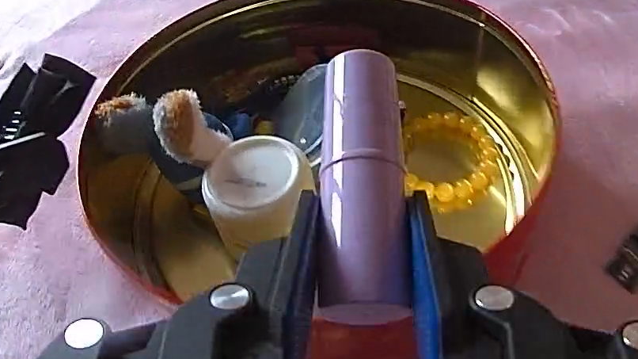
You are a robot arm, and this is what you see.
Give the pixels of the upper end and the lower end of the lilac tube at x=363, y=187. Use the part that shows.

x=359, y=50 and x=367, y=323

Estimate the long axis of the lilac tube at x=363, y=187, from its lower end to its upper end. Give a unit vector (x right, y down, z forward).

(0.03, -0.86, 0.50)

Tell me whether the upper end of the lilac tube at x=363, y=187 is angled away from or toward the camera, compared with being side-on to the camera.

Away from the camera.

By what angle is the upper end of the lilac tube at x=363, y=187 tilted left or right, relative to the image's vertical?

Left by 2 degrees.

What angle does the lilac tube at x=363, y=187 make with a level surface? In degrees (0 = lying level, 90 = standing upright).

7 degrees.

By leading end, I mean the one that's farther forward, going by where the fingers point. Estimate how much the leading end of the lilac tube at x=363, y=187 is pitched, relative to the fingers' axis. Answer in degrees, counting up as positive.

34

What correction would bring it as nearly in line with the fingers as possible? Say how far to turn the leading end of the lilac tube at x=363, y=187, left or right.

Turn it right by 2 degrees.

